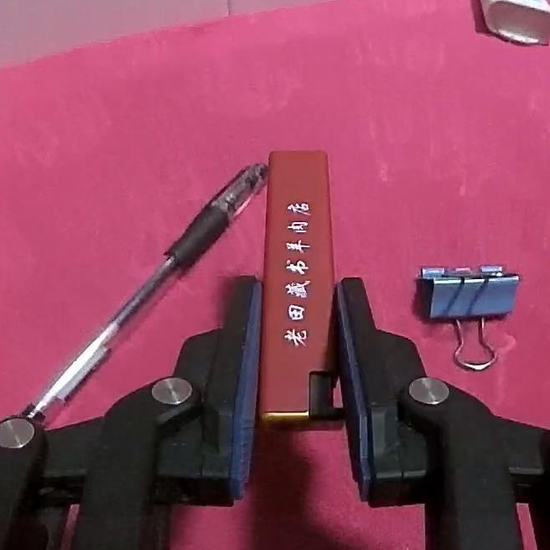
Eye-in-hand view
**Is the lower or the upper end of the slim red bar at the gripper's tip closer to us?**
Lower

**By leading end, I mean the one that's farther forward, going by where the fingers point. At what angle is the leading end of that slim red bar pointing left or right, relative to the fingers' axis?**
Right by 3°

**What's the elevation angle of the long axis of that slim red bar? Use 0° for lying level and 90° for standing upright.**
5°

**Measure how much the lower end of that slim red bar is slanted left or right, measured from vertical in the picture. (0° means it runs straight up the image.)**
Left by 2°

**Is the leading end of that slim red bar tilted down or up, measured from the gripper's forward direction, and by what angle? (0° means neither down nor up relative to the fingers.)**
Up by 29°

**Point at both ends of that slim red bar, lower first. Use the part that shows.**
292,424 and 302,150

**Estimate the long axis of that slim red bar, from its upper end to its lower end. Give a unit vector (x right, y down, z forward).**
[-0.06, 0.83, -0.56]

